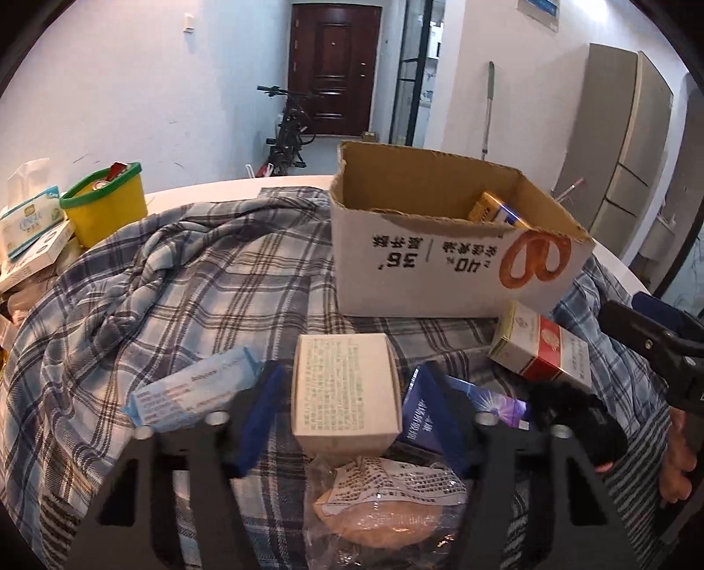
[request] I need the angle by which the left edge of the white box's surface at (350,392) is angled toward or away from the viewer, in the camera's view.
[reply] 1° away from the viewer
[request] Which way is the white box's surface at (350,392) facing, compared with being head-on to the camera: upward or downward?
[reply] upward
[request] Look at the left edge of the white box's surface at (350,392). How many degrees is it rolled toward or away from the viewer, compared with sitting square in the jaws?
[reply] 2° away from the viewer
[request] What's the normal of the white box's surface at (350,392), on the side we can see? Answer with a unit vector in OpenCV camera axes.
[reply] x=-0.01, y=-0.71, z=-0.70
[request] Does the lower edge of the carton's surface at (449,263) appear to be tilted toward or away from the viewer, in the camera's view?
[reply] away from the viewer
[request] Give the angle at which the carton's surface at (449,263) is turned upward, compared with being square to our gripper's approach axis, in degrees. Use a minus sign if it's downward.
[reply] -30
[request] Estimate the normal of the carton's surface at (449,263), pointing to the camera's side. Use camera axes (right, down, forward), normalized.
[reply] x=0.01, y=0.69, z=-0.73
